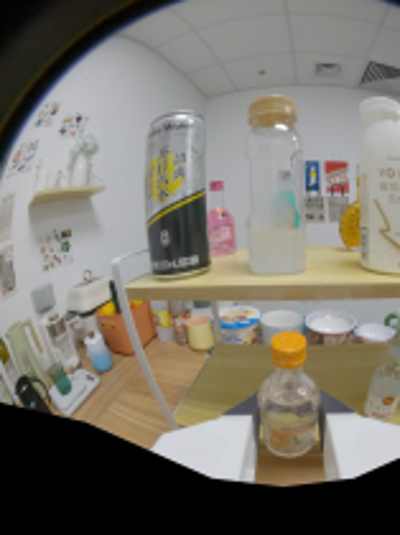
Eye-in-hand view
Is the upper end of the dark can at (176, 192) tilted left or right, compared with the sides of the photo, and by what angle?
Left by 3°
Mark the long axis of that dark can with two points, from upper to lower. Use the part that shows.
(178, 111) and (186, 275)
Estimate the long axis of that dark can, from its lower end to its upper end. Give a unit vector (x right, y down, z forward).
[-0.15, -0.97, -0.17]
